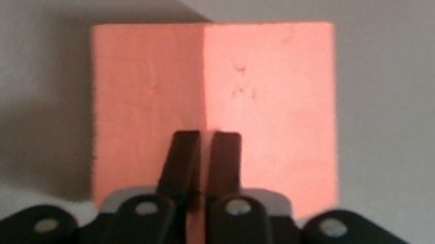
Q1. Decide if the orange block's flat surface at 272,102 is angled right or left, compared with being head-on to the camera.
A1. right

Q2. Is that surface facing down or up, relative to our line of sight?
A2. down

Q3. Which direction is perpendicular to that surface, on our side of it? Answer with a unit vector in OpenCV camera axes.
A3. x=0.65, y=0.20, z=-0.73

